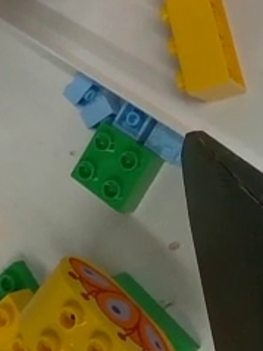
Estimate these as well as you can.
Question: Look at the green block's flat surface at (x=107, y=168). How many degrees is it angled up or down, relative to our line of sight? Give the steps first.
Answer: Normal (right, down, forward): [-0.38, -0.01, -0.92]
Result: 2° up

